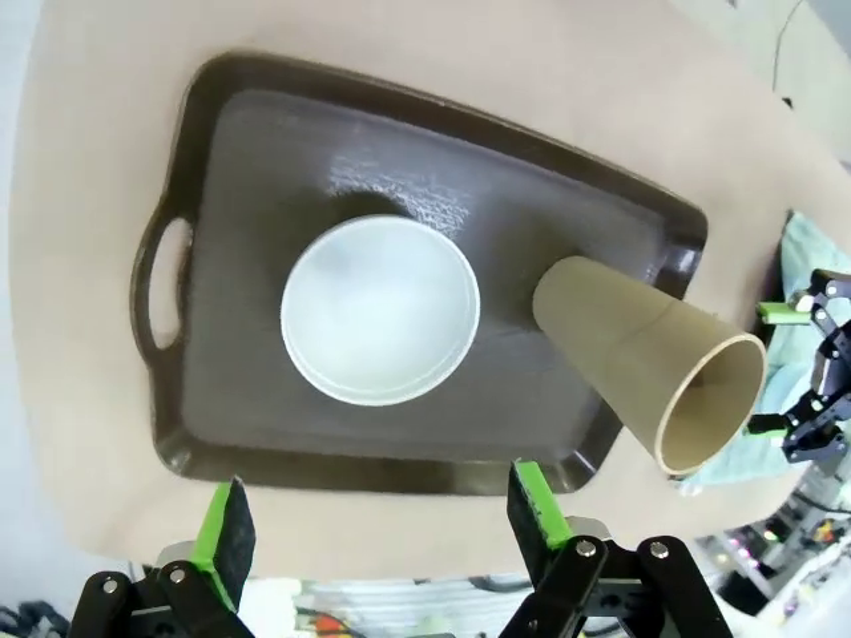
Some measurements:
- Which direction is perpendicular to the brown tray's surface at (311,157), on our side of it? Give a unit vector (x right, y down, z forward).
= (0.27, 0.41, -0.87)
